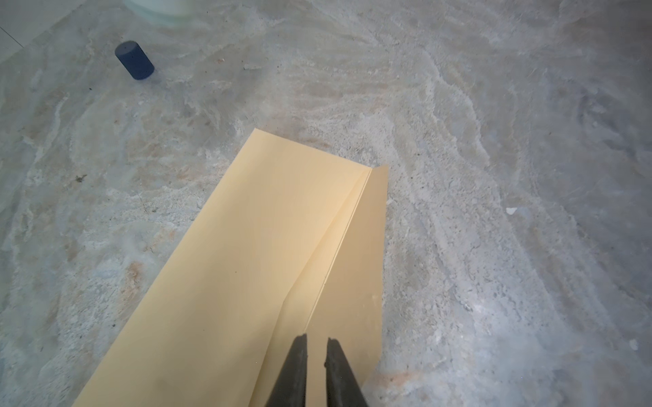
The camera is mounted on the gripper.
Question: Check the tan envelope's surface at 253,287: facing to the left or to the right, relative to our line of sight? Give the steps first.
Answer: Normal (right, down, forward): [-0.08, -0.46, -0.89]
Result: To the left.

